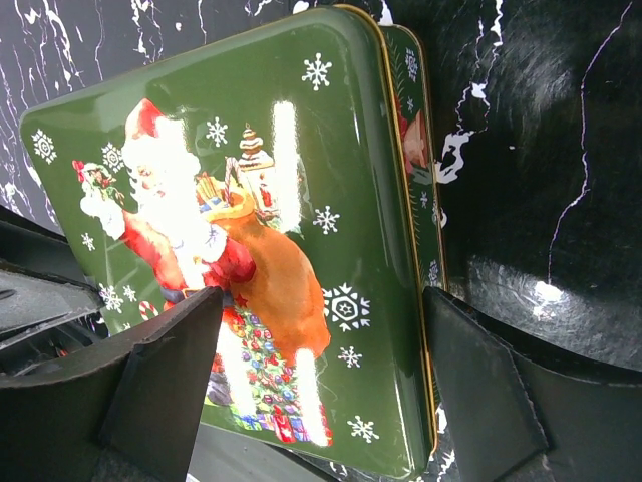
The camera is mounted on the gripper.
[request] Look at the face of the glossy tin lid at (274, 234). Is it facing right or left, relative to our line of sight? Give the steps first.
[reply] Normal (right, down, forward): x=-0.43, y=0.35, z=-0.83
Result: left
